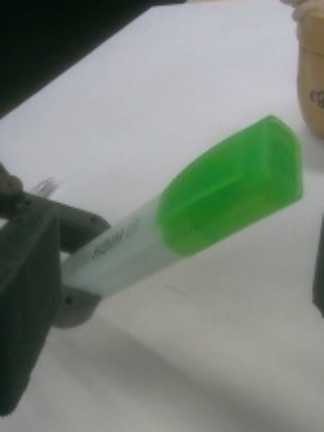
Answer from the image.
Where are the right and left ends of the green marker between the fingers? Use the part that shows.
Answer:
(x=301, y=146) and (x=67, y=287)
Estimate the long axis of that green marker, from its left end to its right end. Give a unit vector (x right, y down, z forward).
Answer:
x=0.61, y=-0.39, z=-0.69
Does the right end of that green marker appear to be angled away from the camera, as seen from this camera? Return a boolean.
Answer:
false
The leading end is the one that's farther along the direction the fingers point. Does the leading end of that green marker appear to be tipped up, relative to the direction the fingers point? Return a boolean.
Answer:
false
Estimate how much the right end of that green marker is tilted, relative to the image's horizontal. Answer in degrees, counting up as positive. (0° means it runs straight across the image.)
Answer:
31
